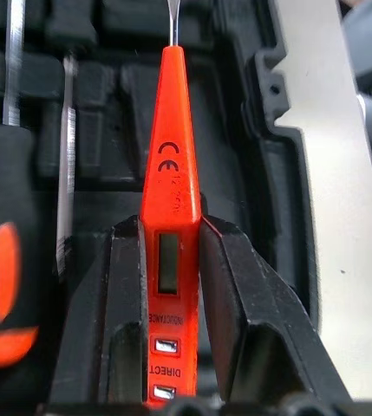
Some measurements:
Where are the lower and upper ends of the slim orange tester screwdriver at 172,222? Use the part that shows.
170,407 and 174,44

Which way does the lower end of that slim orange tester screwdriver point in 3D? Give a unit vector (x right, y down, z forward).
(-0.01, 1.00, -0.08)

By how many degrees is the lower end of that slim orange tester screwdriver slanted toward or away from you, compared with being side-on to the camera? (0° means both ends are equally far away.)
3° toward.

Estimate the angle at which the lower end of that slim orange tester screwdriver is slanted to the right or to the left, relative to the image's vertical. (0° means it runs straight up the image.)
1° left.

